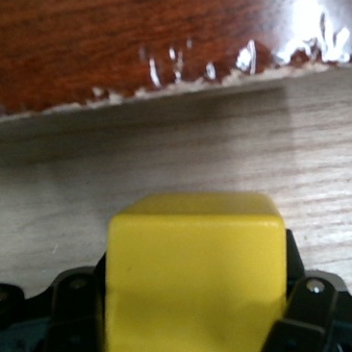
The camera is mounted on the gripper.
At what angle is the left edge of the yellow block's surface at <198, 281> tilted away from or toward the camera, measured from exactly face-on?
away from the camera by 4 deg
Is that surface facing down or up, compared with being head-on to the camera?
down
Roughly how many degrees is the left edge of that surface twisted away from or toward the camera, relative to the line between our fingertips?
0 deg
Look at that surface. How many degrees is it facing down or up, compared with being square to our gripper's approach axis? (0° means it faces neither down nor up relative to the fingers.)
up by 12 deg
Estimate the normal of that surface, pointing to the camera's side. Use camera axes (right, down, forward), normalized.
[-0.13, 0.08, -0.99]
